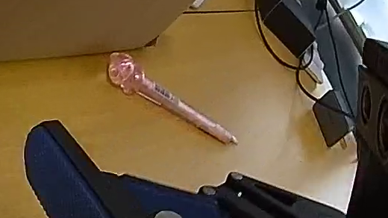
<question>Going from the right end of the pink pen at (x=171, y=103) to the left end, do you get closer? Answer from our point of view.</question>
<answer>Yes</answer>
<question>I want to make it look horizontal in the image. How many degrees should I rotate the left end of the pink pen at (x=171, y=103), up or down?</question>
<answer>Turn it down by 32 deg</answer>
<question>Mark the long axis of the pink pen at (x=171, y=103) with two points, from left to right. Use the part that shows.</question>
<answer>(x=104, y=63) and (x=236, y=144)</answer>
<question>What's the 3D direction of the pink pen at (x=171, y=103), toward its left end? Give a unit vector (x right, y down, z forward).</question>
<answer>(-0.64, -0.38, -0.67)</answer>
